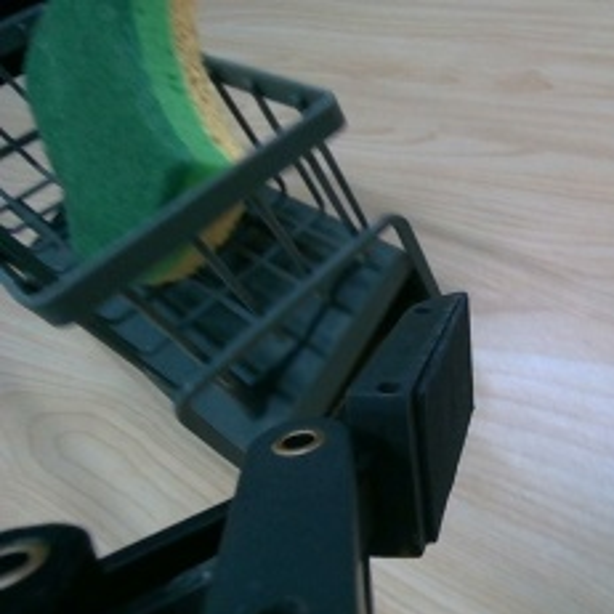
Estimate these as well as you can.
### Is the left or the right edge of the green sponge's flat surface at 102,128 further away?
Left.

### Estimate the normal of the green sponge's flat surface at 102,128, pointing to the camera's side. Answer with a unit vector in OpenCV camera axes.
[-0.74, -0.04, -0.67]

